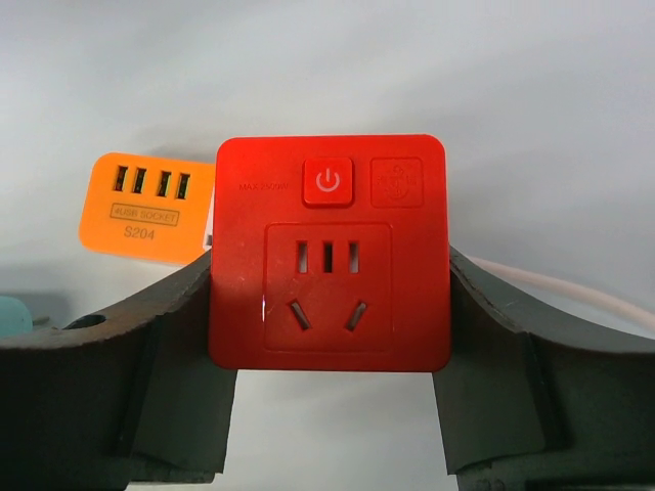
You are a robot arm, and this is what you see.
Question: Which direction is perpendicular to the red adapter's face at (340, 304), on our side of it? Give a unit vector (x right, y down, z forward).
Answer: x=-0.04, y=-0.10, z=-0.99

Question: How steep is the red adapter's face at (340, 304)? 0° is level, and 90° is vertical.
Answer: 7°

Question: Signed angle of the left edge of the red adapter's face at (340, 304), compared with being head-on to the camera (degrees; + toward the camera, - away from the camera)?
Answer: -1

